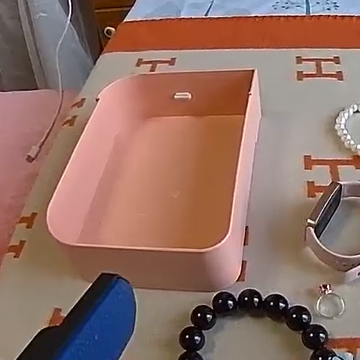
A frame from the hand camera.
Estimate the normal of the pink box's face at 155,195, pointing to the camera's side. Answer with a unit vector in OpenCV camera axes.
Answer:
x=-0.20, y=-0.68, z=-0.71
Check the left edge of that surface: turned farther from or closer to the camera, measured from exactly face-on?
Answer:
farther from the camera
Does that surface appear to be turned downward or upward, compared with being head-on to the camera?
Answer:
upward
